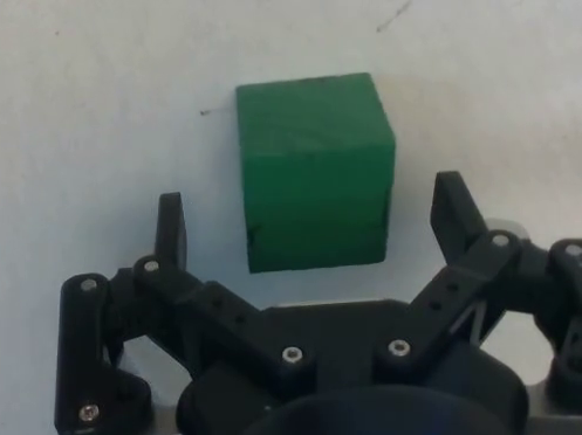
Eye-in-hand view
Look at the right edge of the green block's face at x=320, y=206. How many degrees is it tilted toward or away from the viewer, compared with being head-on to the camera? Away from the viewer by 7 degrees
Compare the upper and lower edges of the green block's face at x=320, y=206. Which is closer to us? The upper edge
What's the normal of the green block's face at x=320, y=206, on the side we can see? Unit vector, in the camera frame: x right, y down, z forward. (0.07, 0.57, -0.82)
